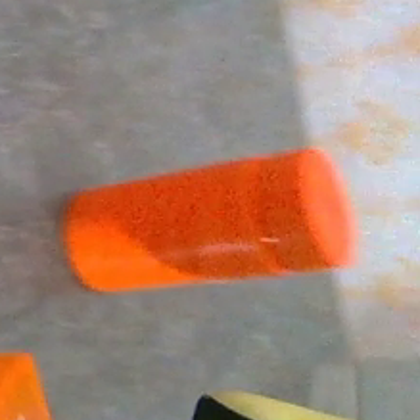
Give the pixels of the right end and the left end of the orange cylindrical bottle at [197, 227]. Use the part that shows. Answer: [349, 204] and [66, 247]
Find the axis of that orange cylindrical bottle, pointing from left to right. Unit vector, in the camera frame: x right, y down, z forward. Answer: (0.91, -0.19, -0.38)
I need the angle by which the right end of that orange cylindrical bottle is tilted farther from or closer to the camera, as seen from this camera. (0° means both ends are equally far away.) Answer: Closer by 24 degrees
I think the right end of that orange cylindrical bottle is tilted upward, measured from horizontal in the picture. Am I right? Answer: Yes
